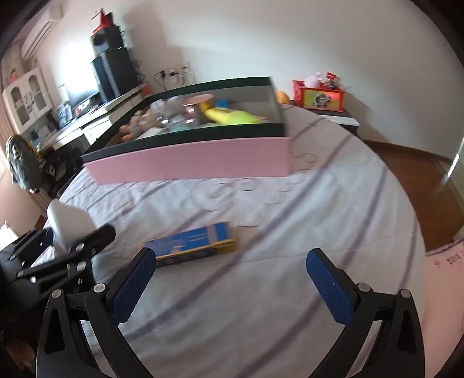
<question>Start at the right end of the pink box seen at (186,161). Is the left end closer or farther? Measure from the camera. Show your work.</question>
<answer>Ends: left (85,175); right (290,157)
Axis, right to left (right, down, forward): [-0.98, 0.01, 0.19]
Result: Farther.</answer>
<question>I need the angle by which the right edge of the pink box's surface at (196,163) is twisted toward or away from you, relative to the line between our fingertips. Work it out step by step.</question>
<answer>Normal (right, down, forward): [-0.13, 0.72, -0.69]
Line between the fingertips: [1.00, 0.00, 0.01]
Result: 8° toward me.</answer>
